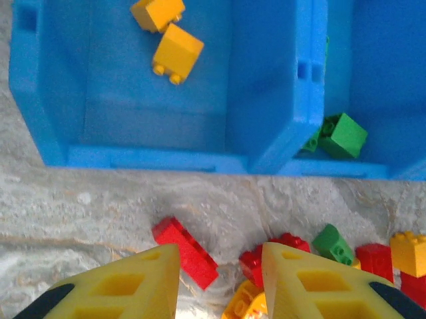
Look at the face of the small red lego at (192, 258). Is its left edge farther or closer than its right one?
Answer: Closer.
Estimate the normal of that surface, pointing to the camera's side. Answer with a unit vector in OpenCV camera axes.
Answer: (0.30, 0.01, -0.95)
